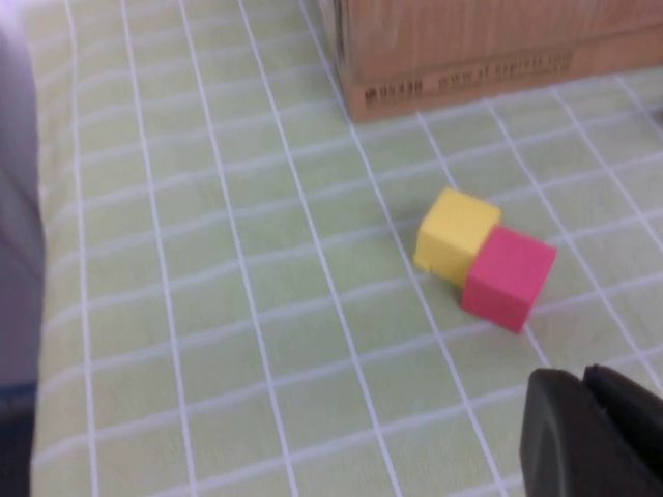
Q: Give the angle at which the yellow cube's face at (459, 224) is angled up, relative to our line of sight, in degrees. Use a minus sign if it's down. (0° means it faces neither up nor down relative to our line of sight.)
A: 34
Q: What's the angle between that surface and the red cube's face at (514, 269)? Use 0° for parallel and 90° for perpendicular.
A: 1°
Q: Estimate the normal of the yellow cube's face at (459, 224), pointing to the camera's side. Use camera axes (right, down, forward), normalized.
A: [-0.09, -0.53, -0.85]
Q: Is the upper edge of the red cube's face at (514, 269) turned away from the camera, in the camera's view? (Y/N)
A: Y
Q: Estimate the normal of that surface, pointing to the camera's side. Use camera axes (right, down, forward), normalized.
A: [-0.07, -0.53, -0.84]
